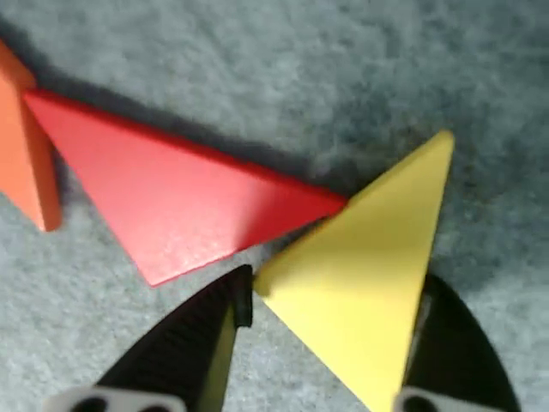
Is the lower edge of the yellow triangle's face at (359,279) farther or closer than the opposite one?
Farther
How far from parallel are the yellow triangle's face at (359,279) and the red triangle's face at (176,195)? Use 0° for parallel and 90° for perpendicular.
2°
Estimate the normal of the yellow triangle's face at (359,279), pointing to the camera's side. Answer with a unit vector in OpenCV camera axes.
(-0.24, 0.36, -0.90)
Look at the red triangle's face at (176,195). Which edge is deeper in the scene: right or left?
Left
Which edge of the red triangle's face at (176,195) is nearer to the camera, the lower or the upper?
Upper
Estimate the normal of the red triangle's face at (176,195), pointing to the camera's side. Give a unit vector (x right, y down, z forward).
(-0.20, 0.37, -0.91)
